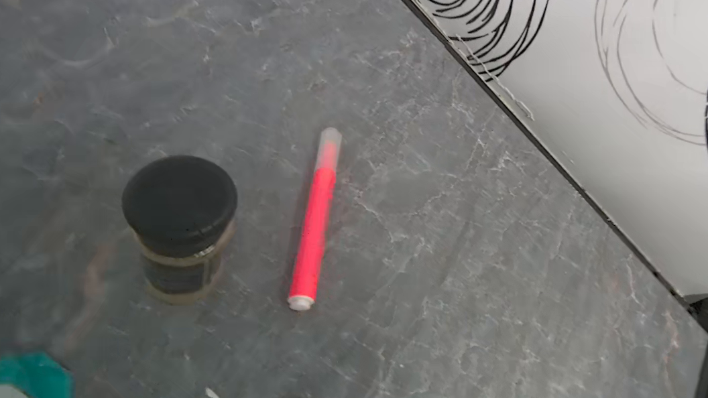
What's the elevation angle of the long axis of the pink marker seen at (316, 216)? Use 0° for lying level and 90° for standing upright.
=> 1 degree
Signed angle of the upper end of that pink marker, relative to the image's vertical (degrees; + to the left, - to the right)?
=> -10
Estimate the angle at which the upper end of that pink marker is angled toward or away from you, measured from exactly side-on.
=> 27 degrees away
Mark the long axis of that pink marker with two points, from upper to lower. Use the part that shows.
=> (333, 128) and (300, 310)
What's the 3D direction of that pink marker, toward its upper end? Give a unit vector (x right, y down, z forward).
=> x=0.11, y=-0.87, z=0.48
